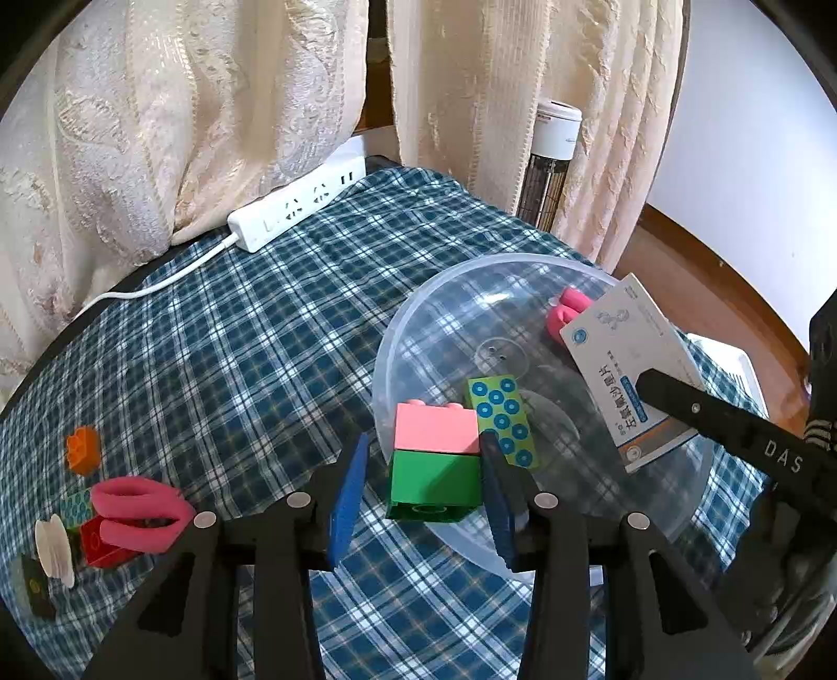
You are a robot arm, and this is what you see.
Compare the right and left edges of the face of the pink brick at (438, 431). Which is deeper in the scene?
The right edge
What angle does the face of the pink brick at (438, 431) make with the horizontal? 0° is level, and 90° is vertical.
7°
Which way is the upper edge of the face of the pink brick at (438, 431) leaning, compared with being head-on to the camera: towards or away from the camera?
Away from the camera
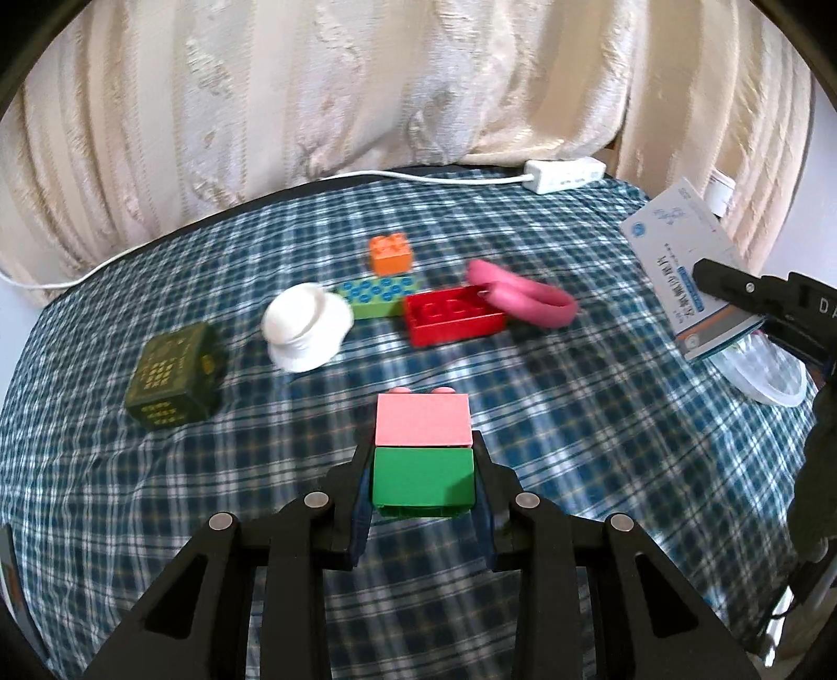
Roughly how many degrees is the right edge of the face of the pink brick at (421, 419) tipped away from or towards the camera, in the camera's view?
3° away from the camera
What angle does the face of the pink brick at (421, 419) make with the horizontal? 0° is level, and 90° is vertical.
9°
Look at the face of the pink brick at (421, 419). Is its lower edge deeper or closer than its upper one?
Closer
